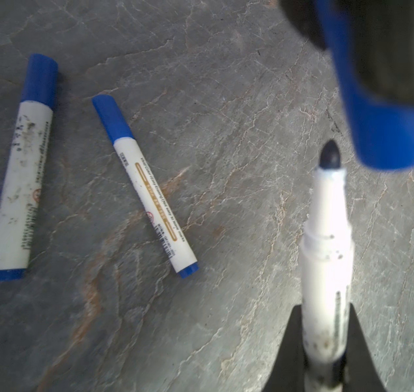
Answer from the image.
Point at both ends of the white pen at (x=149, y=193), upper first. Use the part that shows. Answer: (x=99, y=94) and (x=190, y=274)
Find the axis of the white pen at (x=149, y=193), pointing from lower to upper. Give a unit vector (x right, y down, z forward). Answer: (-0.43, -0.87, 0.25)
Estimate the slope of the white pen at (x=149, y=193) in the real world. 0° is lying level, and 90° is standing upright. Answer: 1°
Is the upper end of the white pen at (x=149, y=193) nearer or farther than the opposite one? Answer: Farther
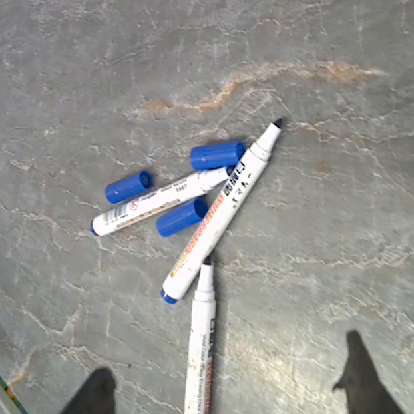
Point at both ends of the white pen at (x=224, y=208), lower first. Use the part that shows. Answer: (x=165, y=301) and (x=279, y=120)
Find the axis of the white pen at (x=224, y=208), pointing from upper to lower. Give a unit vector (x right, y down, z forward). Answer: (-0.52, 0.78, 0.34)
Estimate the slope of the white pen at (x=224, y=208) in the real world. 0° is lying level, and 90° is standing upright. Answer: 0°
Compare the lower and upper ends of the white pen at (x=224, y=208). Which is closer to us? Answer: The upper end
